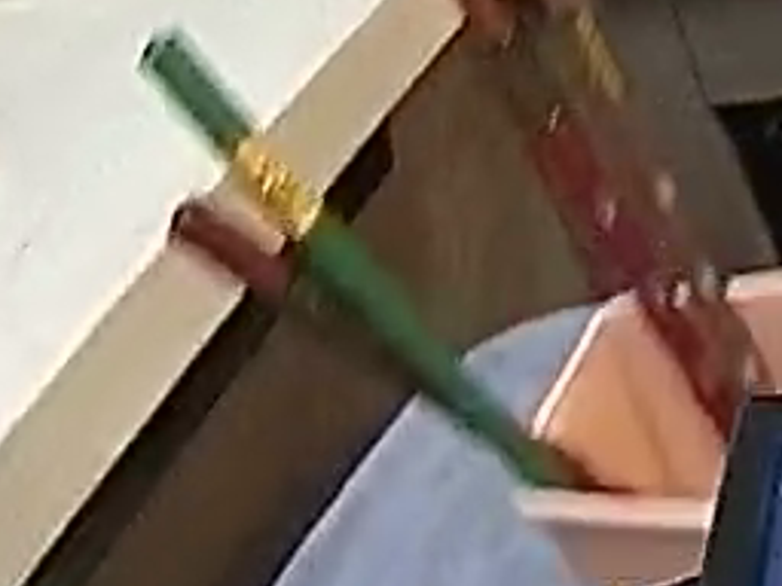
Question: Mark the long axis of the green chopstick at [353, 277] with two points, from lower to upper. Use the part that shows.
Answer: [565, 505] and [150, 41]

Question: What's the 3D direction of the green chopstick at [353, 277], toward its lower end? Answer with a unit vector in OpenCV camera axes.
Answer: [0.64, 0.70, 0.32]

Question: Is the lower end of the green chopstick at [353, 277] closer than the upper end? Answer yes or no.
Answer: No.

